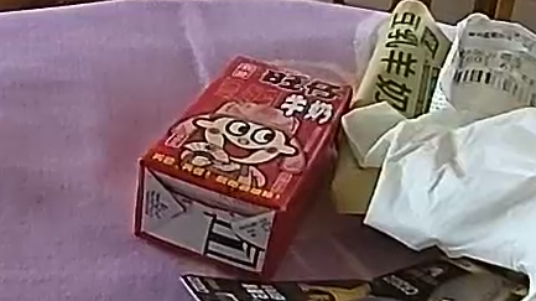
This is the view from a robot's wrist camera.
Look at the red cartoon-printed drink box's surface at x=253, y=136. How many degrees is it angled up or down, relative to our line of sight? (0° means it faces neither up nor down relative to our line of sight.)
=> up by 55 degrees
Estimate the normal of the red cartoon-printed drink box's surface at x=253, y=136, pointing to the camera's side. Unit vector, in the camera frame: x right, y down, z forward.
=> x=0.12, y=-0.80, z=-0.58
